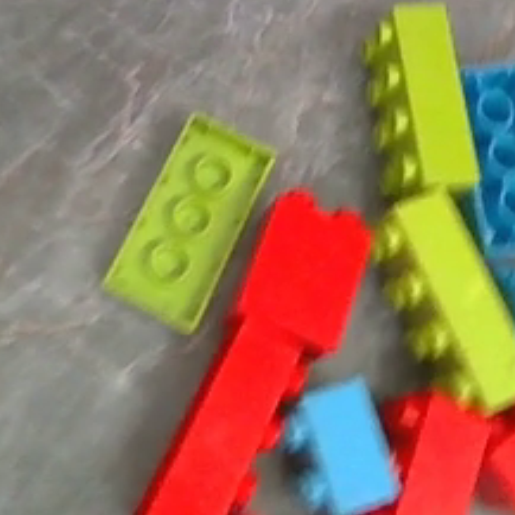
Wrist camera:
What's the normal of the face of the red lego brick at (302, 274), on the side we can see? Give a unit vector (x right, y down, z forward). x=0.19, y=-0.18, z=-0.96
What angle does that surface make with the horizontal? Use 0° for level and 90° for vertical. 1 degree
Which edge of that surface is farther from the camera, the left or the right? right
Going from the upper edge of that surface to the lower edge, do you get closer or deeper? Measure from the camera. closer
